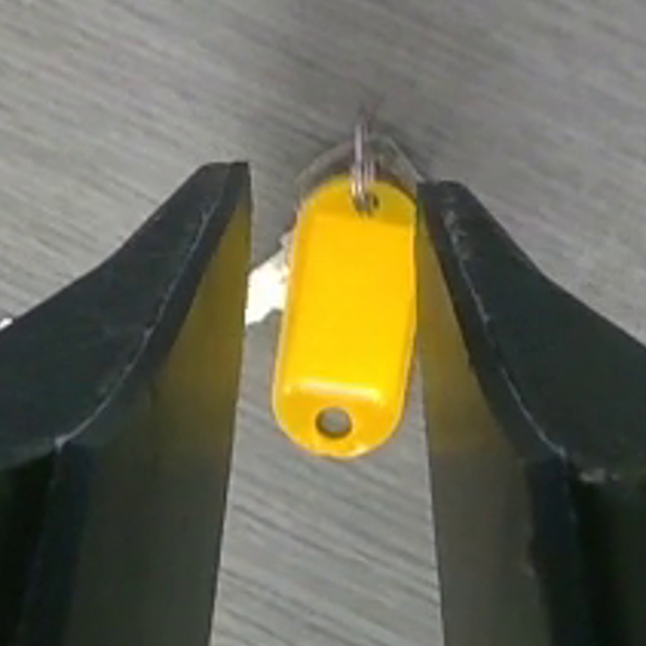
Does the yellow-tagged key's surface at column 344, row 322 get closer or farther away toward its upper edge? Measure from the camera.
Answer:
Closer
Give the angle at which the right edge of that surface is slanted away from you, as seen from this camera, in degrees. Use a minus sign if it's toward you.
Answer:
-3
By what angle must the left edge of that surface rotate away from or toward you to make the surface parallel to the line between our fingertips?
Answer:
Turn it 3 degrees toward me
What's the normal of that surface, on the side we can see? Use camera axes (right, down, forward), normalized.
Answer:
x=-0.07, y=0.37, z=-0.93
